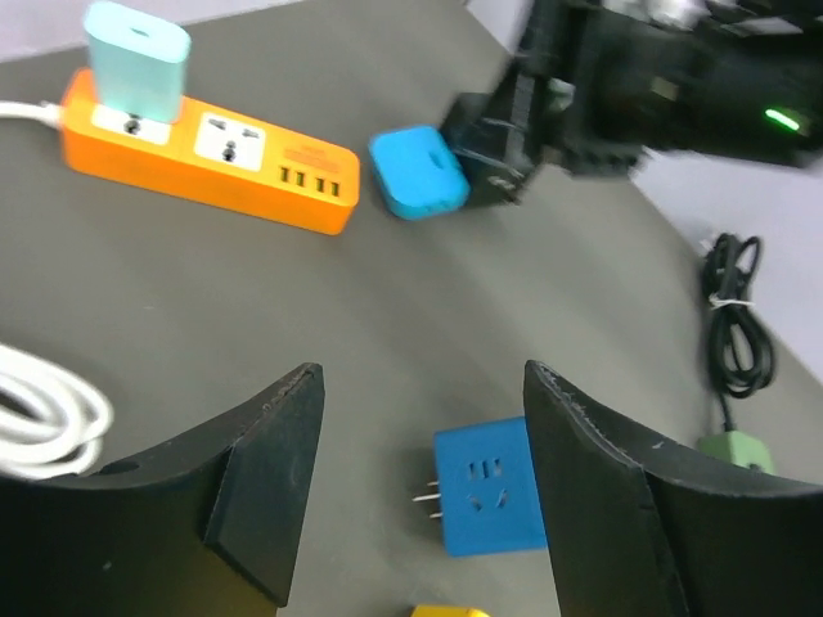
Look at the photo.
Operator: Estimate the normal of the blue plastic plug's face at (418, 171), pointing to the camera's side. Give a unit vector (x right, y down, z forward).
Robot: [0.19, -0.37, -0.91]
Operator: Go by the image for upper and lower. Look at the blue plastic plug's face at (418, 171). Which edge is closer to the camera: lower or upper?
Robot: Lower
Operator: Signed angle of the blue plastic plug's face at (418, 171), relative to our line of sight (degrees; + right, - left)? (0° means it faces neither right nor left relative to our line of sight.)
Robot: 14
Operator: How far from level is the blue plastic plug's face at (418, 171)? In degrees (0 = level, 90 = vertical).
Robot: 16 deg
